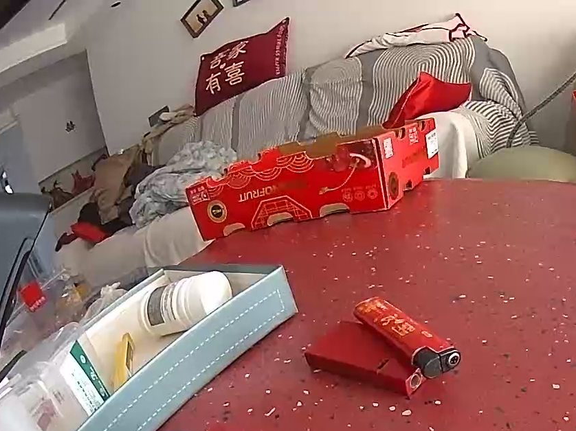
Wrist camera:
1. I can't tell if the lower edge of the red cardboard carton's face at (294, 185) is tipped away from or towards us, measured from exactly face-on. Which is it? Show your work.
Normal (right, down, forward): x=-0.48, y=0.36, z=-0.80
Result: away from us
